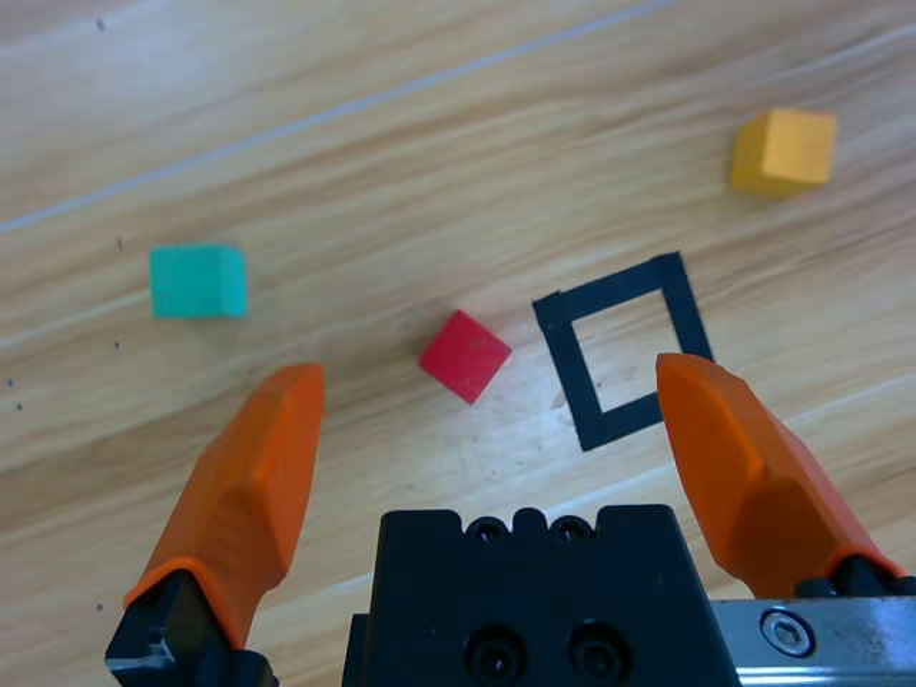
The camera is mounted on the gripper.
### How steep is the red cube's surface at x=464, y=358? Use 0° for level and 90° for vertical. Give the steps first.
Normal (right, down, forward): (0.04, 0.01, -1.00)
Up: (0.04, 0.02, -1.00)
Result: 1°

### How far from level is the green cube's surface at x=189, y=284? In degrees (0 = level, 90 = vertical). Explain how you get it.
Normal (right, down, forward): (0.03, 0.00, -1.00)
Up: (0.04, 0.02, -1.00)
Result: 2°

